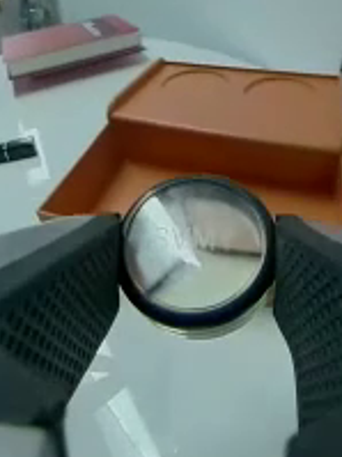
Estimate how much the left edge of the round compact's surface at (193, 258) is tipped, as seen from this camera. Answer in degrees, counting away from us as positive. 7
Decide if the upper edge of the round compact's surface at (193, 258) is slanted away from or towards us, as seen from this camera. away
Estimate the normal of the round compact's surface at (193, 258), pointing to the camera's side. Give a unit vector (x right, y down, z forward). [-0.18, -0.23, -0.96]
